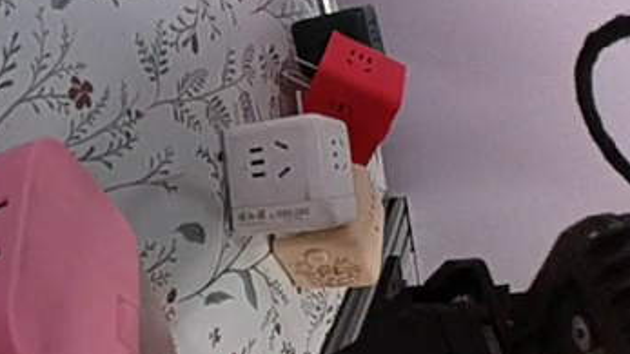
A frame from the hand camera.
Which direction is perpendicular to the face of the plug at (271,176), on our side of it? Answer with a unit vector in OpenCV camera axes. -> [-0.32, -0.03, -0.95]
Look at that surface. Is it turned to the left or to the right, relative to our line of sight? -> To the left.
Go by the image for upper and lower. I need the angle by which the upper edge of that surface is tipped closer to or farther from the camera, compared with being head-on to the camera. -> 2 deg farther from the camera.
